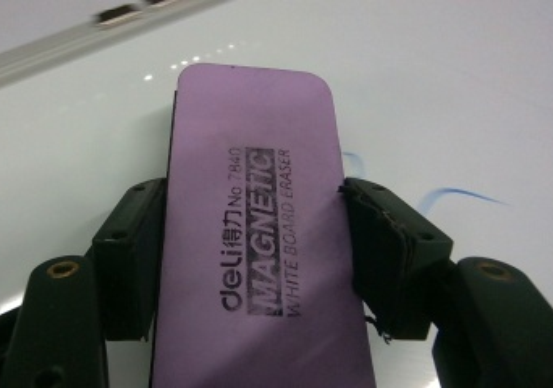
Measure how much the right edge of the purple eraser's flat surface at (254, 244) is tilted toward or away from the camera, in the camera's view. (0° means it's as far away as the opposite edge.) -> Away by 11 deg
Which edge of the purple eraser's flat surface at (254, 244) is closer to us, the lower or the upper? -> Lower
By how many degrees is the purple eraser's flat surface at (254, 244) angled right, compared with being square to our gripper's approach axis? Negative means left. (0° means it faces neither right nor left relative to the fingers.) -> 7
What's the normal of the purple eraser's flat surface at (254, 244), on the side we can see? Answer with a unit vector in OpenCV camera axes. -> [0.23, -0.39, -0.89]
